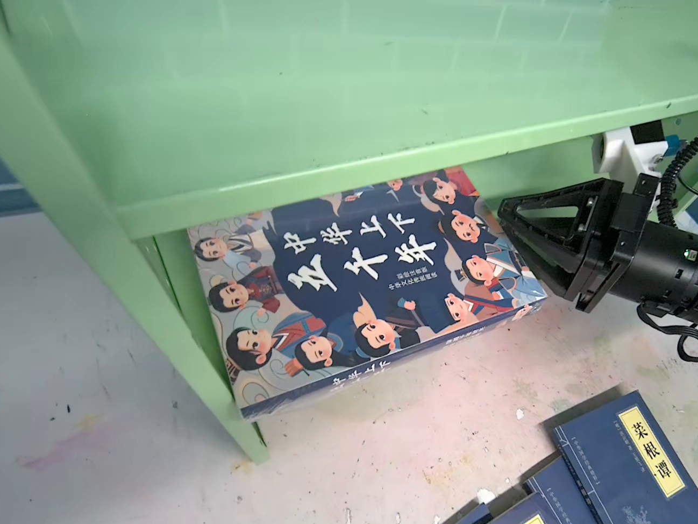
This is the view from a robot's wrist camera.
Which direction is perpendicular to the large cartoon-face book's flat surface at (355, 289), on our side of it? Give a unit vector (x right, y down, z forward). (0.04, -0.65, -0.76)
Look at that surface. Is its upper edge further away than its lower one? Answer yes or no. yes
